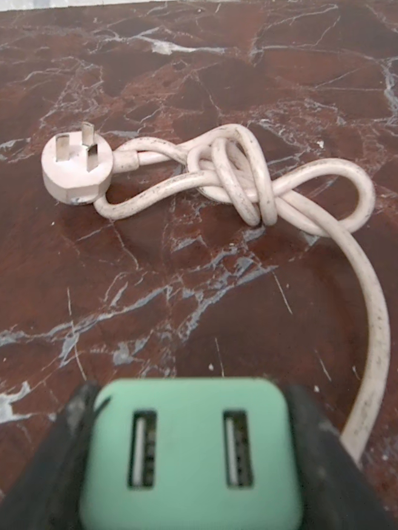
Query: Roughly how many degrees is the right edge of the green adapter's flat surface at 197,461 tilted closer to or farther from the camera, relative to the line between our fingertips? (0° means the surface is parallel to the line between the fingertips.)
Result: 1° closer to the camera
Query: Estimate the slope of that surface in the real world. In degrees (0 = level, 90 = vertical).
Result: 1°
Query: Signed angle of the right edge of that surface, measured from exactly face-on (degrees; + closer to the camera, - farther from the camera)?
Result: -1
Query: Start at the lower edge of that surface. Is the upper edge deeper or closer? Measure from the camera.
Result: deeper
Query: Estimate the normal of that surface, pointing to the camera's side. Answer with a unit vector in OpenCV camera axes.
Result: [0.02, -0.60, -0.80]
